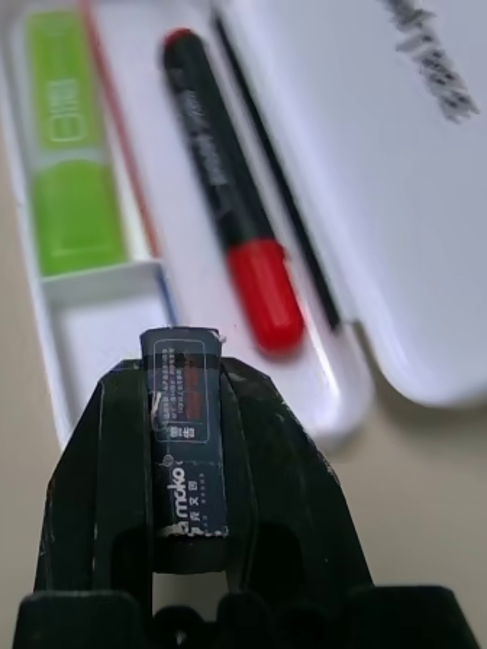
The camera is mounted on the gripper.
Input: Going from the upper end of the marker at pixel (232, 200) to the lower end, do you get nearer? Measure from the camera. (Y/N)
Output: Y
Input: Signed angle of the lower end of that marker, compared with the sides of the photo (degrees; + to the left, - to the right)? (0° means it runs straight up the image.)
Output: -20
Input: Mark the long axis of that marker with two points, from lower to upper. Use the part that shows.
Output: (287, 353) and (172, 32)
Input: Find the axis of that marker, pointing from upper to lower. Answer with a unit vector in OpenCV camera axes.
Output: x=0.29, y=0.89, z=-0.35
